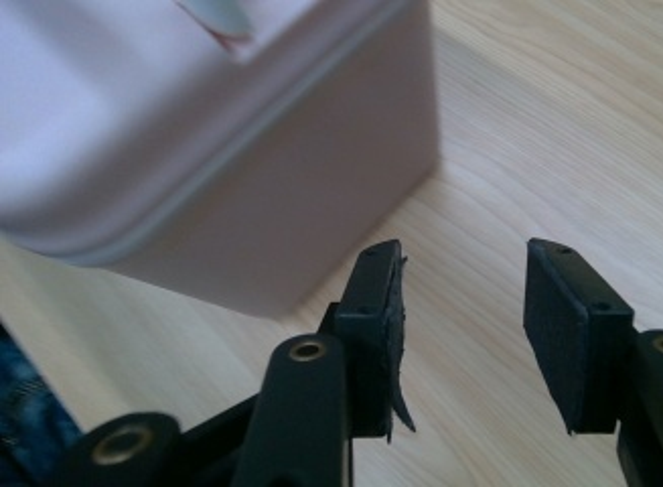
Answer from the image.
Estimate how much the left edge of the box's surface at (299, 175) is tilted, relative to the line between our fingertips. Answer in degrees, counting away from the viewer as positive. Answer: -47
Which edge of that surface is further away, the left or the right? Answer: The right edge.
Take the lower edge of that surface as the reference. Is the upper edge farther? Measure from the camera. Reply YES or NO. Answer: NO
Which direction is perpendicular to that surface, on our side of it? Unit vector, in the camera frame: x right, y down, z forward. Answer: [0.65, 0.63, -0.42]
